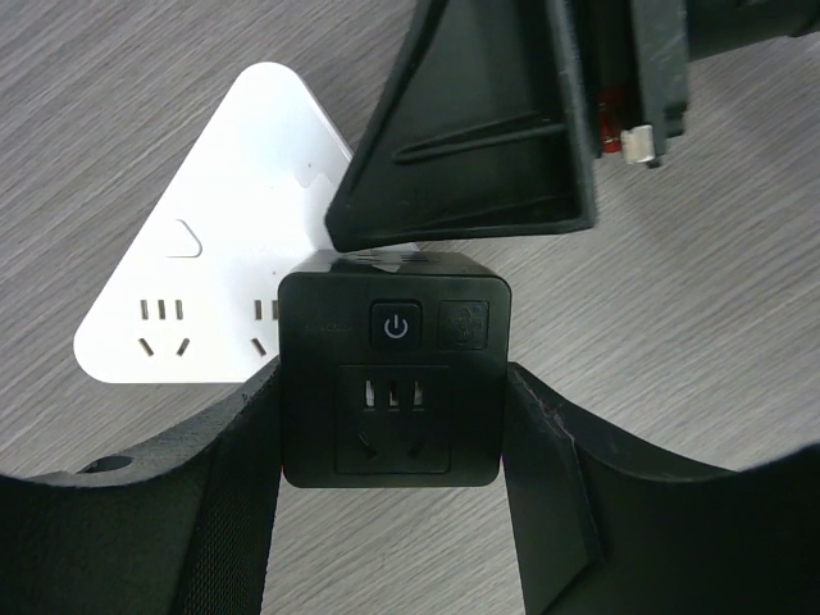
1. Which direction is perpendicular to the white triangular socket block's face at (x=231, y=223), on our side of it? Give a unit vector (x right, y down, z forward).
x=0.00, y=0.17, z=-0.98
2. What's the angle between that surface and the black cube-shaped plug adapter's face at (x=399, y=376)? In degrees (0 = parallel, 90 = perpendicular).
1 degree.
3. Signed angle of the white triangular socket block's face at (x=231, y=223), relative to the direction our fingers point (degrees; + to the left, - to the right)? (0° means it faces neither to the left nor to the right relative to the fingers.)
0
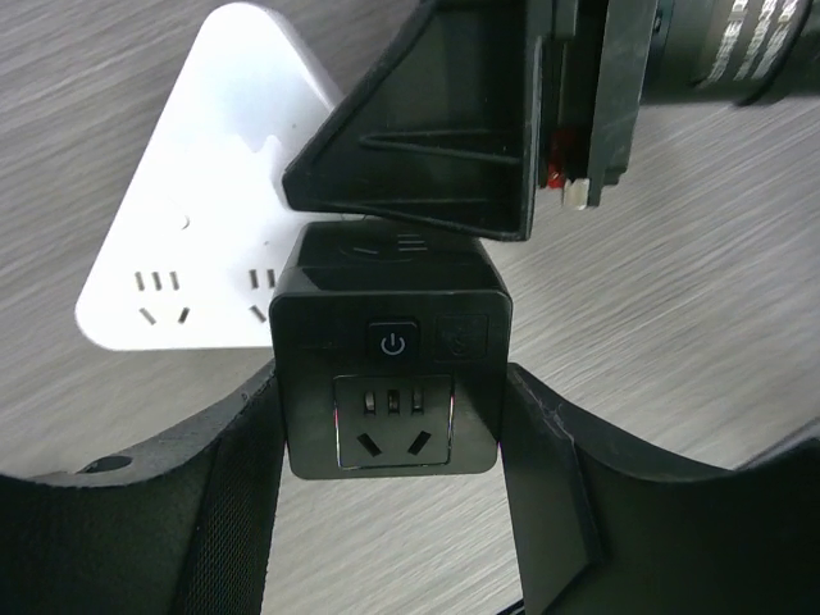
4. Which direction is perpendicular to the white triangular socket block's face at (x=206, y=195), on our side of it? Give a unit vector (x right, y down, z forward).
x=0.14, y=0.47, z=-0.87
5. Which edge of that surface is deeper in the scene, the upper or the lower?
Lower.
